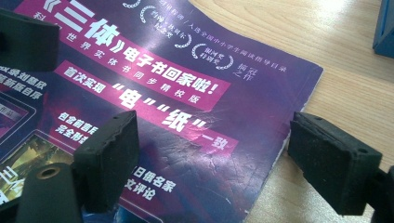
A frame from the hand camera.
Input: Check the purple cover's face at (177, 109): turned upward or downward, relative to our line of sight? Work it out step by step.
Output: Normal (right, down, forward): x=-0.06, y=-0.49, z=-0.87
Result: Up.
